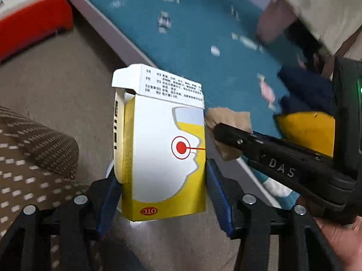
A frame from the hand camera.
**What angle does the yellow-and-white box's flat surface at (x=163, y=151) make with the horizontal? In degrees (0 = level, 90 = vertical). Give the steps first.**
Normal (right, down, forward): x=0.53, y=-0.17, z=-0.83
Up: x=0.26, y=-0.39, z=-0.88
Result: 20°

